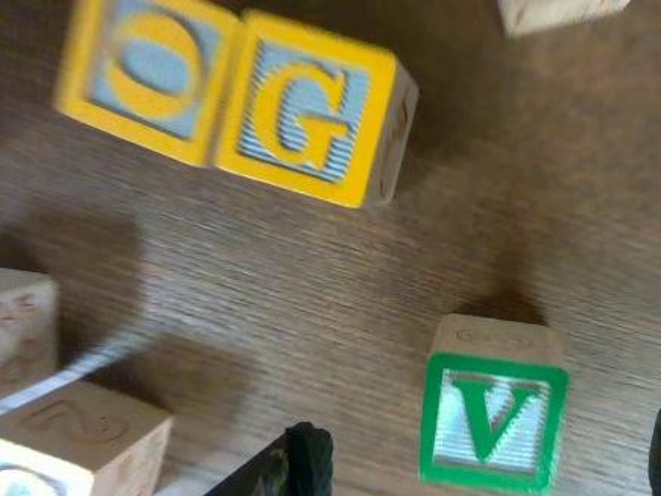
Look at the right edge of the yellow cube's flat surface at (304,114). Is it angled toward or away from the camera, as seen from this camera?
toward

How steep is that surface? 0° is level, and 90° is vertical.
2 deg

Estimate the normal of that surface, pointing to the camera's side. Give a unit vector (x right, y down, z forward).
[-0.26, 0.08, -0.96]

